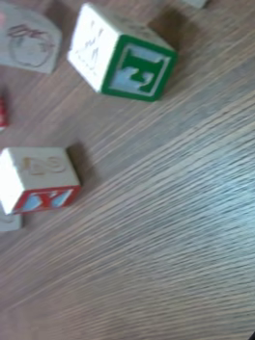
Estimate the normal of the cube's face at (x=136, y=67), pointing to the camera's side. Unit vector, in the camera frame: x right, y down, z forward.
(0.34, 0.62, -0.71)
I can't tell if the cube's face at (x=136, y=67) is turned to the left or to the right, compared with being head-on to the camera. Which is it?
right
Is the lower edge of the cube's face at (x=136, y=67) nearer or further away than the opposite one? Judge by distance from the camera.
further away
